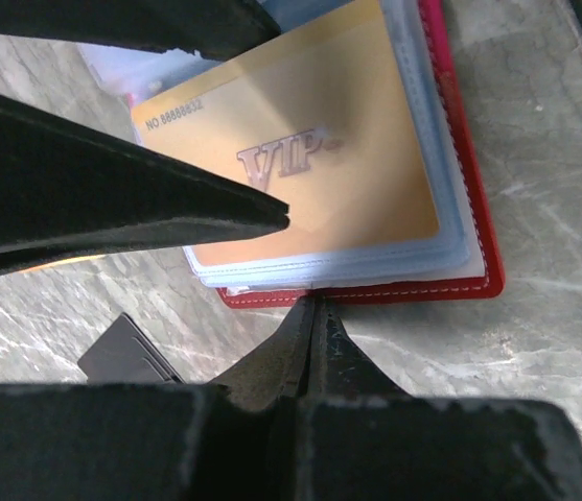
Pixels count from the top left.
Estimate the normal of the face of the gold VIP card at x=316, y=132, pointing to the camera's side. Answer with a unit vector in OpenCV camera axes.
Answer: (-0.47, 0.44, -0.76)
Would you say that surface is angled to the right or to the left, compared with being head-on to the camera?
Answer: to the left
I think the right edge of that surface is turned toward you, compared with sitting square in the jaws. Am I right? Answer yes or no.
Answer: yes
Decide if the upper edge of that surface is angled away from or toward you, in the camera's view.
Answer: toward me
